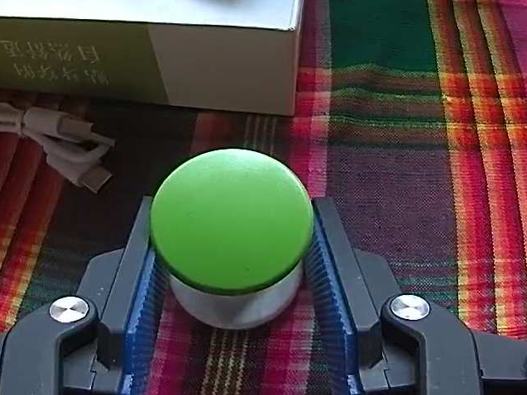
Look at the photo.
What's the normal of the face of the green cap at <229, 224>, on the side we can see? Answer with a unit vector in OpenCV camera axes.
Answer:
x=0.00, y=-0.47, z=-0.88
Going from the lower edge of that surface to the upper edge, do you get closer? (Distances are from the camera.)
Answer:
no
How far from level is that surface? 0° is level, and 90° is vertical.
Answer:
2 deg
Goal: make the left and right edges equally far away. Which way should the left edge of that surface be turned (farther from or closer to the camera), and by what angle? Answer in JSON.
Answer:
{"turn": "closer", "degrees": 3}
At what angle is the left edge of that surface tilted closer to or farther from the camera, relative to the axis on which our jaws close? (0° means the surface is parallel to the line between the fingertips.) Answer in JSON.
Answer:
{"direction": "farther", "degrees": 3}
